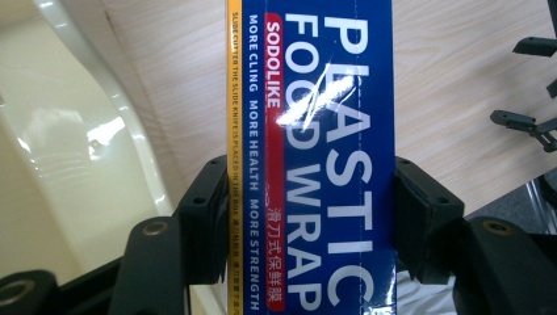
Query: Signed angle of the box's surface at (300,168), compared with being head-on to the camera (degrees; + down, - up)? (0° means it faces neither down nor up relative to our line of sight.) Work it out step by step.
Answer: Normal (right, down, forward): x=0.09, y=-0.06, z=-0.99
Result: -1
